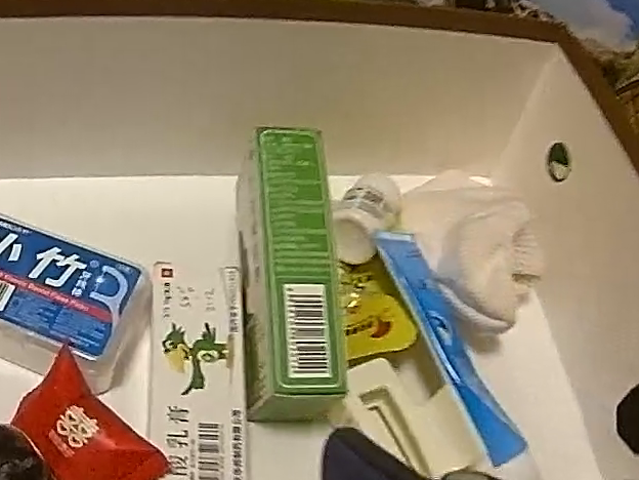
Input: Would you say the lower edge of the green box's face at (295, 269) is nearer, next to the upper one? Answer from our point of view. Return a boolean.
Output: true
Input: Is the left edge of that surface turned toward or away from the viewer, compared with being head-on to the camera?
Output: toward the viewer
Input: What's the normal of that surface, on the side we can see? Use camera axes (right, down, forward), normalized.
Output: (0.27, -0.38, -0.88)
